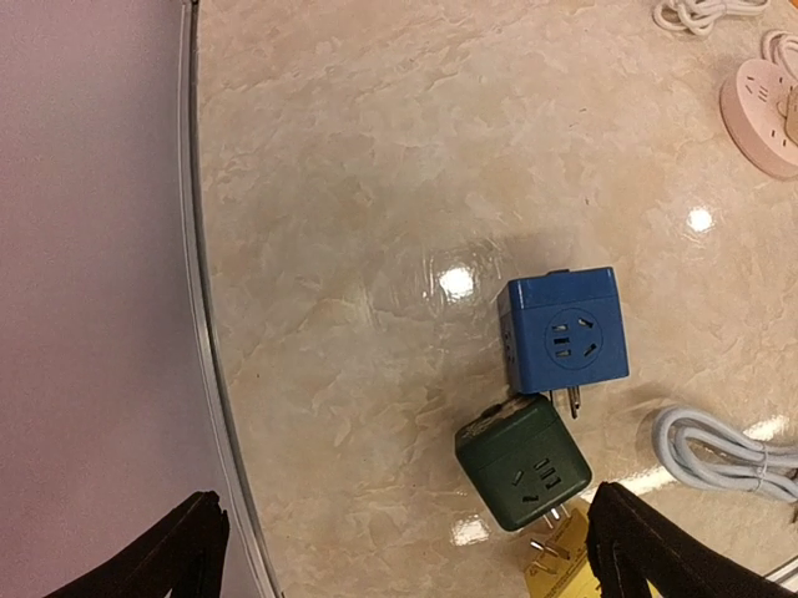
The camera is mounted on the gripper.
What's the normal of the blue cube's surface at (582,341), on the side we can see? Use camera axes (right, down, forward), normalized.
[-0.12, -0.14, -0.98]
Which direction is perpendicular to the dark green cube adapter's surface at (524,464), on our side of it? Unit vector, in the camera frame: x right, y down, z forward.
[-0.12, -0.13, -0.98]
